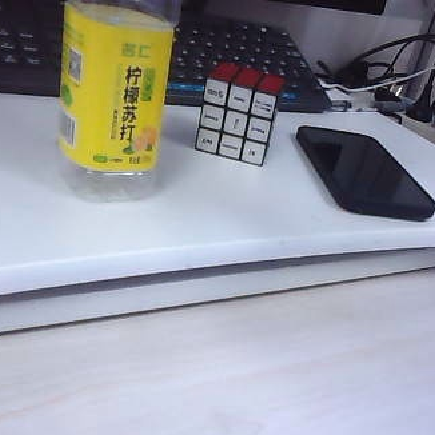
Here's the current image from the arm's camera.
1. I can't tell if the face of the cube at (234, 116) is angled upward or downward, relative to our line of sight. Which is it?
down
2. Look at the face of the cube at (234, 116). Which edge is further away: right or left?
left
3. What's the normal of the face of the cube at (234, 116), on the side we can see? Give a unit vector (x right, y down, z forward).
(-0.20, 0.42, -0.89)
